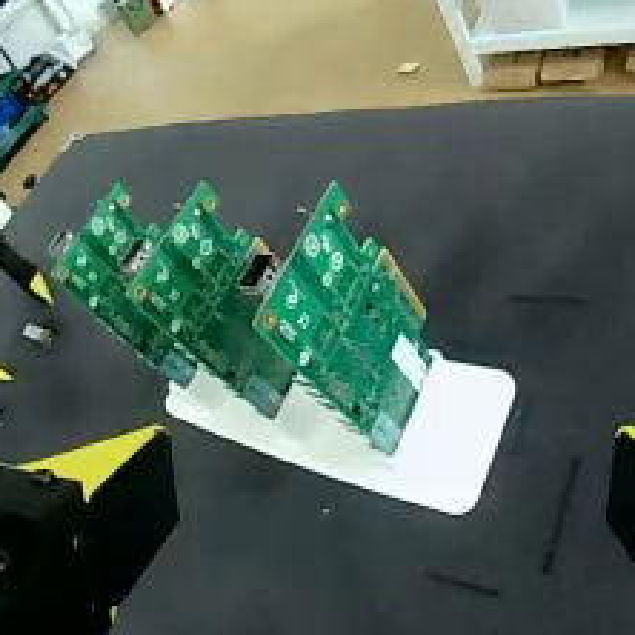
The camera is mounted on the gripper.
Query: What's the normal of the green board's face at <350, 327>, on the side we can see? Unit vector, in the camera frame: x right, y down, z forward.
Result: (0.78, 0.14, -0.60)
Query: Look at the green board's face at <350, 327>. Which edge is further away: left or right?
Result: Right
